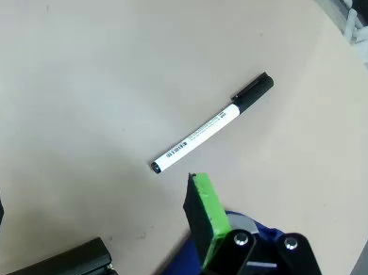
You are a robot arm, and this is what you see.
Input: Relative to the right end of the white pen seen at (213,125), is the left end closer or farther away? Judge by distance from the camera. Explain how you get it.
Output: Ends: left (152,170); right (271,78)
Axis, right to left (right, down, forward): x=-0.77, y=0.56, z=-0.30
Result: closer
